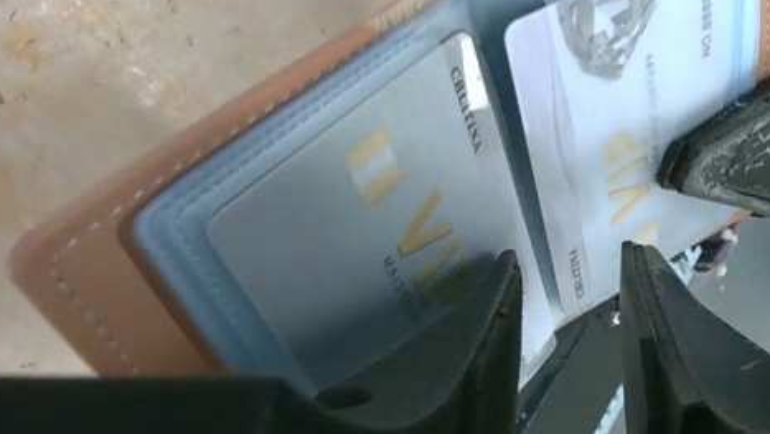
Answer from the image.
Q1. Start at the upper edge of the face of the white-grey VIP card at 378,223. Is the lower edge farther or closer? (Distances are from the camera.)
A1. farther

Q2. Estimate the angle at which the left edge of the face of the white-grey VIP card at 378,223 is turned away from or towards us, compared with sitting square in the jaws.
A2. 49° towards

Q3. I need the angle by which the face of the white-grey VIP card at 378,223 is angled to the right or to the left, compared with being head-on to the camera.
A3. 36° right

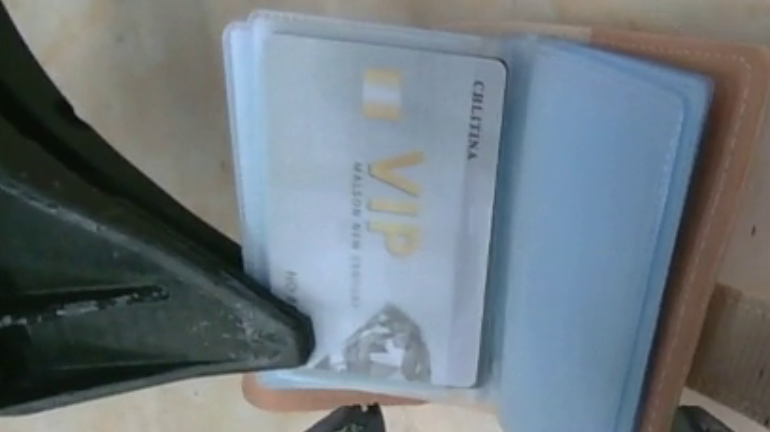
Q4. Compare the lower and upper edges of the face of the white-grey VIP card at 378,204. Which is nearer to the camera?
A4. upper

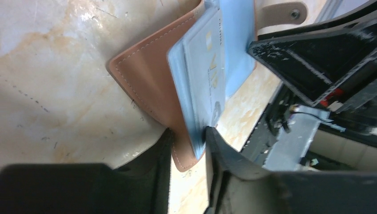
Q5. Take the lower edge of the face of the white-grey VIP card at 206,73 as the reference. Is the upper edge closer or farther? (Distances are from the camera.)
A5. closer

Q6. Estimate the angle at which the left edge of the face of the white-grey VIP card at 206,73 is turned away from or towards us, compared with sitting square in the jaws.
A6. 61° towards

